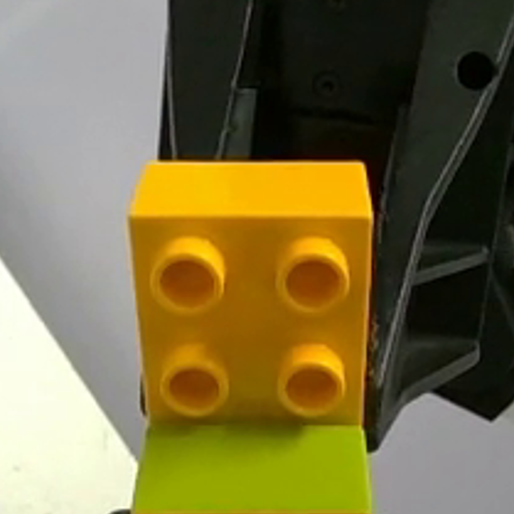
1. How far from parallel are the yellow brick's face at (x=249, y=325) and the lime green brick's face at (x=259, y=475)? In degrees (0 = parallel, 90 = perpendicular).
85°.
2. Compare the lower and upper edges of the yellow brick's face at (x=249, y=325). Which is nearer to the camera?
Upper.
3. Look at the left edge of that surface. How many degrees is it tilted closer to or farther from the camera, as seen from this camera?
3° farther.
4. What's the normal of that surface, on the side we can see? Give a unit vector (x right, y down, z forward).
(-0.04, 0.41, -0.91)
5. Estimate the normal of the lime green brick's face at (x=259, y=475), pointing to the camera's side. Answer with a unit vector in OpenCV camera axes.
(-0.05, -0.87, -0.49)
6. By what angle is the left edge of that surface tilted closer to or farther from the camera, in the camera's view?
4° farther.
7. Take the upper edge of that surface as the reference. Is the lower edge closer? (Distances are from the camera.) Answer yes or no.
Yes.
